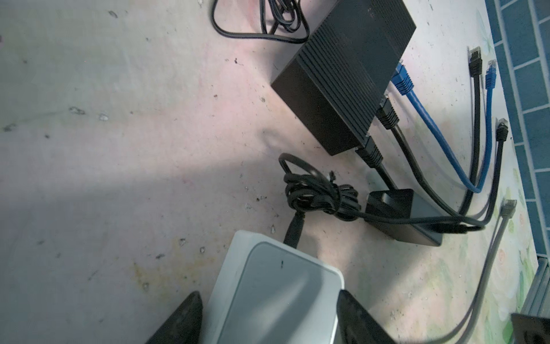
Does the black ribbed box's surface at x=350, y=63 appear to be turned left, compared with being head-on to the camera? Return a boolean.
False
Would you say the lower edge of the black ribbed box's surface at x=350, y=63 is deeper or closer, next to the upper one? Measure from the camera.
Closer.
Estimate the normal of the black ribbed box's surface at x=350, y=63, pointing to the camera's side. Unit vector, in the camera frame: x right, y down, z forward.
(0.49, -0.15, -0.86)
